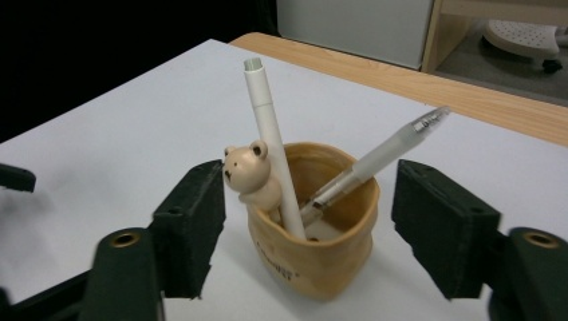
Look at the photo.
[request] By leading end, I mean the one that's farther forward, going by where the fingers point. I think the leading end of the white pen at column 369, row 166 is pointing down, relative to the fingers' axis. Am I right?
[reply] yes
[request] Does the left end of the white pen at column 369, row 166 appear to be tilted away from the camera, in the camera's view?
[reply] yes
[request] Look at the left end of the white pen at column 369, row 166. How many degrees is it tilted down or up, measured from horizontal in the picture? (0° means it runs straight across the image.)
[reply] 36° down
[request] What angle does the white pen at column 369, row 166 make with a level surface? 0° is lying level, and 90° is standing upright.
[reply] 46°
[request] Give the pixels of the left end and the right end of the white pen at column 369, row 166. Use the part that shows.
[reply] column 298, row 217 and column 448, row 108
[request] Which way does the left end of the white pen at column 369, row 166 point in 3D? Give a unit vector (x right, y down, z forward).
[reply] (-0.59, 0.56, 0.58)
